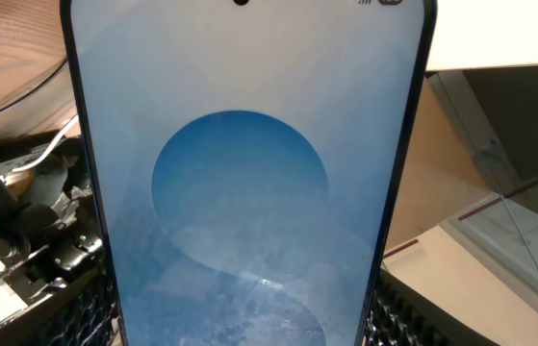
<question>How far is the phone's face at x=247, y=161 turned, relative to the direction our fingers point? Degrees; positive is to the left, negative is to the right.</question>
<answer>2</answer>
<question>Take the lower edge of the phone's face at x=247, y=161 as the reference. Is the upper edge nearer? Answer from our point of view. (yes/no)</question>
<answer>Yes</answer>
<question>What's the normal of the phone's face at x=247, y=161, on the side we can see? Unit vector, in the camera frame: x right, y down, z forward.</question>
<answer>x=0.05, y=0.34, z=-0.94</answer>
